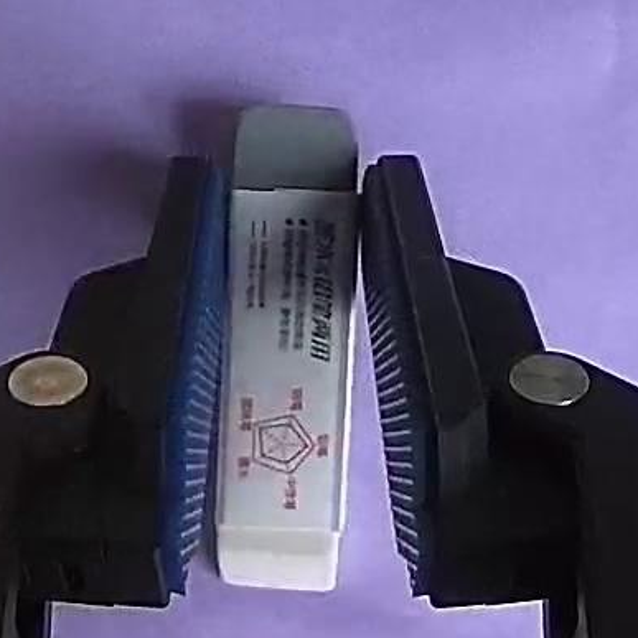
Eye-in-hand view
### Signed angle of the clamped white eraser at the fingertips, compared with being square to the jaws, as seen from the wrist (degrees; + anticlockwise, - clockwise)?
-4

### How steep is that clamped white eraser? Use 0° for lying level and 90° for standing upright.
1°.

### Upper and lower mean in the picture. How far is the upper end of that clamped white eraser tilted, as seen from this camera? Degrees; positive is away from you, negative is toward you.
-1

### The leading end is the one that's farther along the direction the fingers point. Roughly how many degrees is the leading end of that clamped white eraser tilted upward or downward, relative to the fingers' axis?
53° upward.

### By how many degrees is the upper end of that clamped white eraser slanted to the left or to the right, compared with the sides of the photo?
3° to the right.

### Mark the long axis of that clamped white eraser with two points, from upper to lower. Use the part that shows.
x=299, y=106 and x=272, y=590

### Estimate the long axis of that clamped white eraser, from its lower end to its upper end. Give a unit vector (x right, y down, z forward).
(0.05, -1.00, 0.01)

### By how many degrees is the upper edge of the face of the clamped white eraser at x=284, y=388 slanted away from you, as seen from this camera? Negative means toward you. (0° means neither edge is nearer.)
-4

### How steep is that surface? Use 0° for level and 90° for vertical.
5°.

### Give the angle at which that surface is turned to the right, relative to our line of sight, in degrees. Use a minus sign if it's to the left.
-3

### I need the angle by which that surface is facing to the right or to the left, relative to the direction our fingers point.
4° to the left.

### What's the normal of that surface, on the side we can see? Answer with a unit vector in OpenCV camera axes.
(-0.02, 0.00, -1.00)

